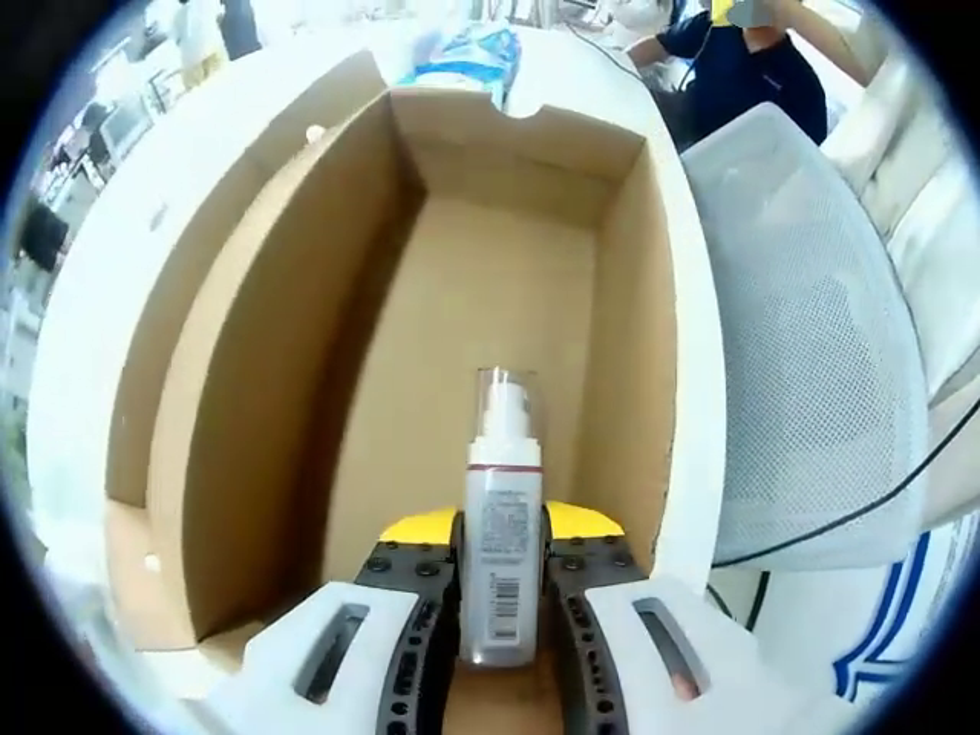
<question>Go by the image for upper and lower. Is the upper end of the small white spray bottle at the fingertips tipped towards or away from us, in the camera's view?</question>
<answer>Away from us</answer>
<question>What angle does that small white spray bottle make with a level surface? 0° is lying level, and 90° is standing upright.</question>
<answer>18°</answer>
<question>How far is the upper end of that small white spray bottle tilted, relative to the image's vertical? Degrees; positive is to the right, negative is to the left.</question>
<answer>2</answer>
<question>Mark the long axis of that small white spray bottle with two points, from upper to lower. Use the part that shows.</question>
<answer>(x=508, y=368) and (x=500, y=666)</answer>
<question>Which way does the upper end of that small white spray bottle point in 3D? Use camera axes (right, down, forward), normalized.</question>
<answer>(0.05, -0.82, 0.57)</answer>
